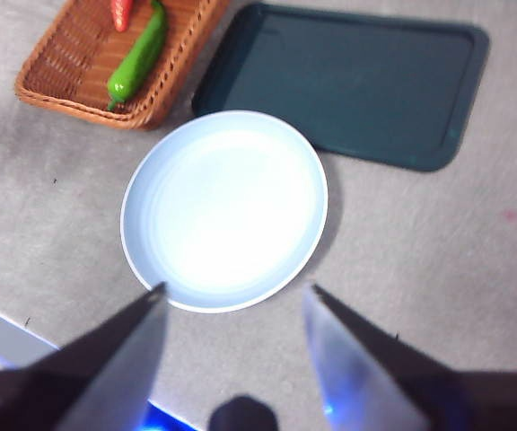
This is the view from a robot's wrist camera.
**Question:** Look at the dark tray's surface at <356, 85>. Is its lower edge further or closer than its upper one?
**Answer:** closer

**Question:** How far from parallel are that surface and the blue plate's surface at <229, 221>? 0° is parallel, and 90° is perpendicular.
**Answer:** 1°

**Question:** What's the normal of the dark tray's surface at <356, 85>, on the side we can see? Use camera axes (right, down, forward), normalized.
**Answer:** (-0.23, -0.36, -0.90)

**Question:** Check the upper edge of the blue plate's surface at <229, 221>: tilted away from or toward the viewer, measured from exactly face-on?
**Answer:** away from the viewer

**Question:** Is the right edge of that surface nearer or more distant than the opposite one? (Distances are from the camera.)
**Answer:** nearer

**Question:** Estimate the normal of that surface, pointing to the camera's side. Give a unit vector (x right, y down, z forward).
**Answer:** (-0.22, -0.35, -0.91)

